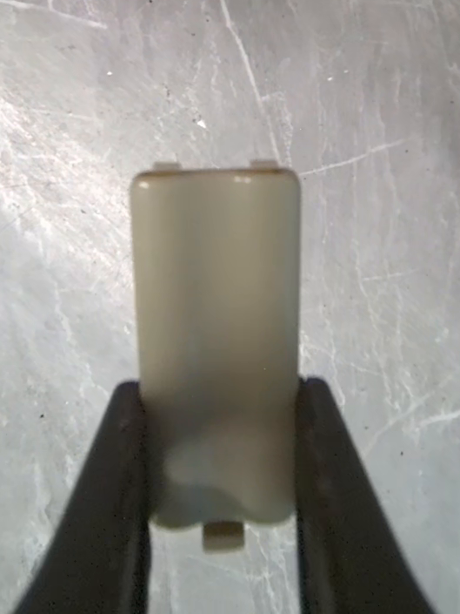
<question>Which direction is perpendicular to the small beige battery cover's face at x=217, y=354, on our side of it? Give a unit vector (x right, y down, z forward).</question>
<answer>x=0.03, y=0.47, z=-0.88</answer>
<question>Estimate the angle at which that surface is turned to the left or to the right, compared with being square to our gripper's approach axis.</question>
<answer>2 deg to the right</answer>
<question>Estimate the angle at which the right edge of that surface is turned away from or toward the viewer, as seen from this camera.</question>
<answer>1 deg away from the viewer</answer>
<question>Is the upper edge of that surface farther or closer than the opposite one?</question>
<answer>closer</answer>
